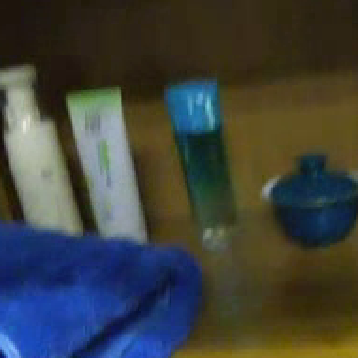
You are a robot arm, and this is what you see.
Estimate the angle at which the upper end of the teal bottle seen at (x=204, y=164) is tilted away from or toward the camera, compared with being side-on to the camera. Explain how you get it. Ends: upper (x=188, y=81); lower (x=220, y=246)
Axis, lower to upper (right, down, forward): x=-0.18, y=-0.92, z=-0.36
Result: toward by 20 degrees
